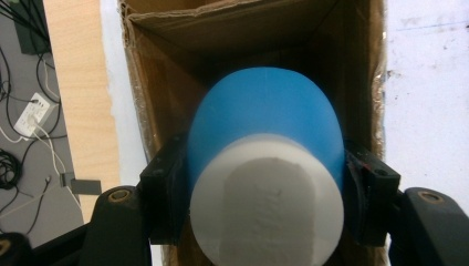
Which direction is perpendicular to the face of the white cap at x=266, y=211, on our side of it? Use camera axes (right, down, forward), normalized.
(-0.07, 0.07, -0.99)
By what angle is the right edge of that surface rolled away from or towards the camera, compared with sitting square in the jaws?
Towards the camera by 4 deg
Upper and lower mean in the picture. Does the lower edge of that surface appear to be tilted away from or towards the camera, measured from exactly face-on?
Away from the camera
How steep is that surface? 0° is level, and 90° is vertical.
8 deg
